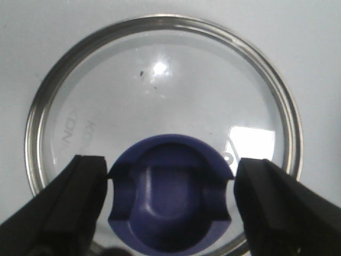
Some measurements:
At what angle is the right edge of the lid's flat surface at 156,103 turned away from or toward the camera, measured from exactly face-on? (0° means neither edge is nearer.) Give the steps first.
Normal (right, down, forward): [0.05, 0.28, -0.96]
Result: 0°

